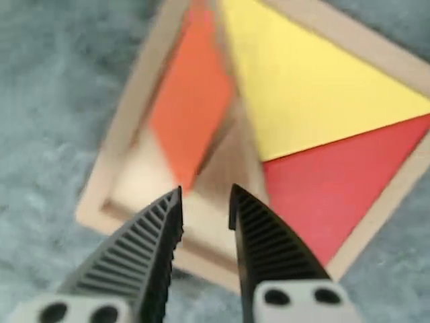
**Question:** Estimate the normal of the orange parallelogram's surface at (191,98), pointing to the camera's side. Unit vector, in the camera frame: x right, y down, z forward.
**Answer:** [-0.04, 0.32, -0.95]

